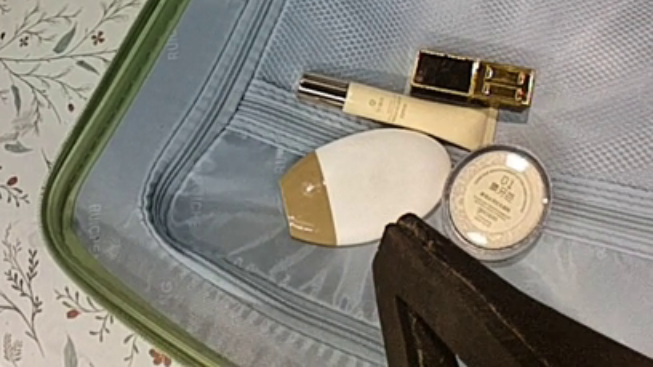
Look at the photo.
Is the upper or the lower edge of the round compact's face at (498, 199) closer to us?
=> the lower edge
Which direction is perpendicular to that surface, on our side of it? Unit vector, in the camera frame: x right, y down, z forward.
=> x=-0.20, y=-0.26, z=-0.94
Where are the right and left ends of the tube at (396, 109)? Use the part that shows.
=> (494, 133) and (298, 83)
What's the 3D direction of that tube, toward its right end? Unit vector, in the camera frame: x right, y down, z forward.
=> x=0.96, y=0.28, z=0.07
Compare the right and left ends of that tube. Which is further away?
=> the right end
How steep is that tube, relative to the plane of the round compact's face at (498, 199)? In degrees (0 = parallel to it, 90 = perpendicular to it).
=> 19°
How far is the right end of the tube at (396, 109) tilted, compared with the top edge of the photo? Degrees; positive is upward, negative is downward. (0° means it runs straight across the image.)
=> -14
